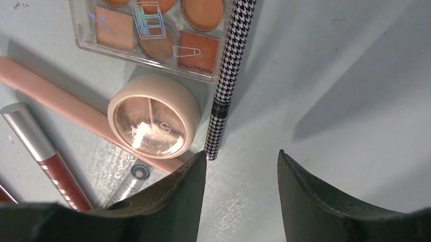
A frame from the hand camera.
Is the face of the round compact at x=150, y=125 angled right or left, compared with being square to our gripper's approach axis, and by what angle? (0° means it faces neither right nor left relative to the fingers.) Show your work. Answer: Normal (right, down, forward): (-0.16, 0.51, -0.85)
Fingers: (0.07, -0.76, 0.65)
Result: 4 degrees left
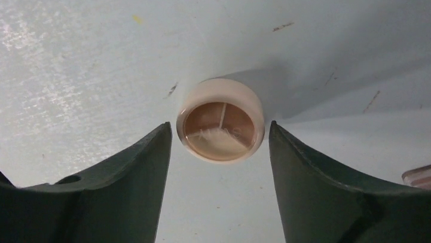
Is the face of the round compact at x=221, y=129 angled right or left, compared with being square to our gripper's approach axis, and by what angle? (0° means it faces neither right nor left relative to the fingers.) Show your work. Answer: Normal (right, down, forward): (-0.13, 0.52, -0.85)
Fingers: (0.01, -0.83, 0.56)
Result: 7 degrees left
